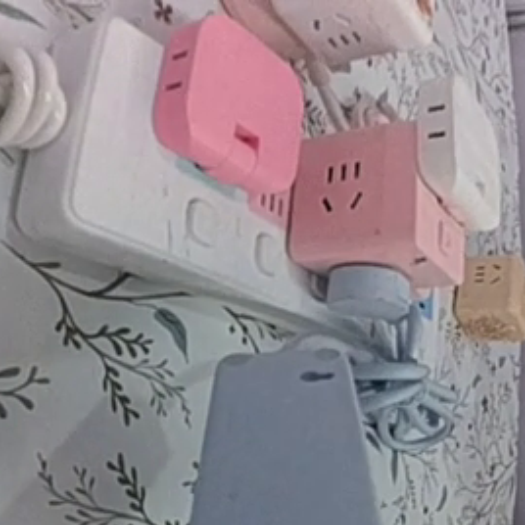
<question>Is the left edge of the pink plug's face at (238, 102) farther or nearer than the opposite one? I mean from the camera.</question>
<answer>Nearer.</answer>
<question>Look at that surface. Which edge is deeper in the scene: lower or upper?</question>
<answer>The upper edge.</answer>
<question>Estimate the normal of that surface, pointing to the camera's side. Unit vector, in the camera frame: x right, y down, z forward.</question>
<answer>x=0.80, y=-0.08, z=-0.60</answer>
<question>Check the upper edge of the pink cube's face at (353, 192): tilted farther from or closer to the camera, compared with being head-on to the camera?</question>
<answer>Farther from the camera.</answer>
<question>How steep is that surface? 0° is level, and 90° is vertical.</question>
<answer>87 degrees.</answer>
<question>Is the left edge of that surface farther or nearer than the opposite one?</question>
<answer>Farther.</answer>
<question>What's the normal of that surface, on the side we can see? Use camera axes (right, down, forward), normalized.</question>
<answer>x=-0.53, y=-0.25, z=-0.81</answer>
